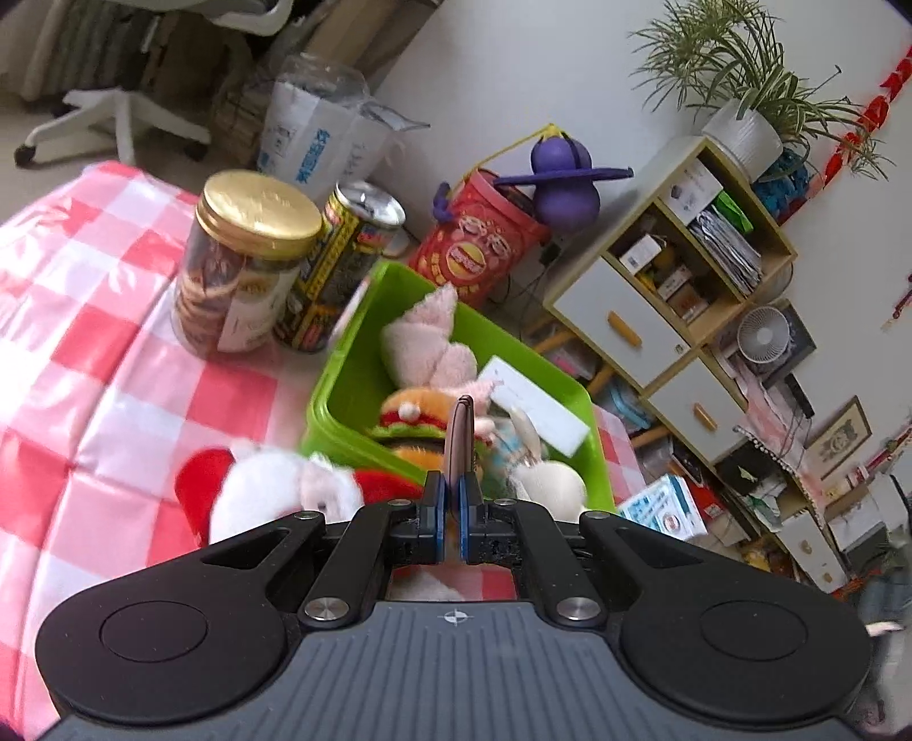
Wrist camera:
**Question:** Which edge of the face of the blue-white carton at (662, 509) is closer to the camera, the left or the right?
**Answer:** right

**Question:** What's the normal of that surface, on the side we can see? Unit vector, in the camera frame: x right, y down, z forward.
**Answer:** [-0.79, -0.24, -0.56]

